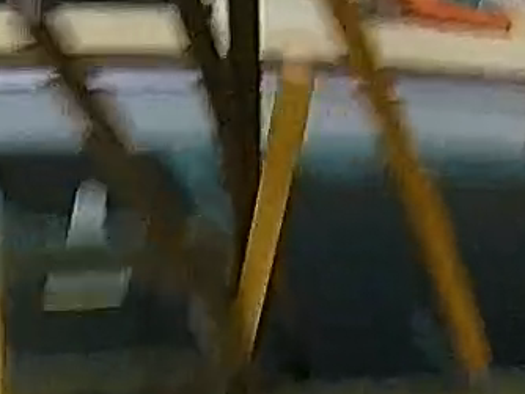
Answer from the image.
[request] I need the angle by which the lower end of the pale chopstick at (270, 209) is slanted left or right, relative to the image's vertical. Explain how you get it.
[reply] Ends: lower (238, 356); upper (299, 62)
Result: left by 12 degrees
